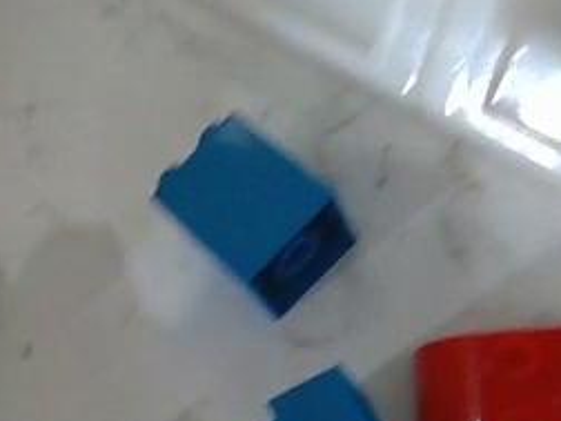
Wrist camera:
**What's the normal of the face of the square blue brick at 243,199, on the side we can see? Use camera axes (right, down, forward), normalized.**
[-0.26, -0.41, -0.88]

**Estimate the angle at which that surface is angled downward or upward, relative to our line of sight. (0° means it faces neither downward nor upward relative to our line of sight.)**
up by 26 deg

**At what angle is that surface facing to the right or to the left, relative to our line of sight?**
left by 19 deg

